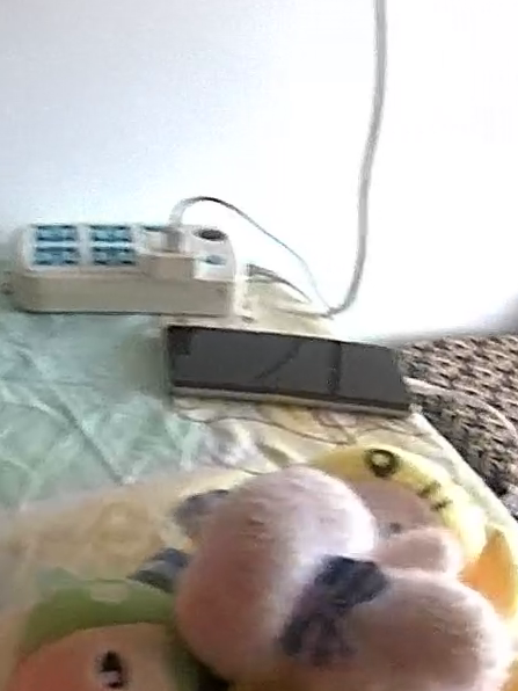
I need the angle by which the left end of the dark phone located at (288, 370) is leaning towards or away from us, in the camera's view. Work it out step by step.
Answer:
Ends: left (164, 356); right (412, 390)
Axis, right to left (right, down, forward): x=-0.99, y=-0.09, z=-0.13
Result: 10 degrees towards us.
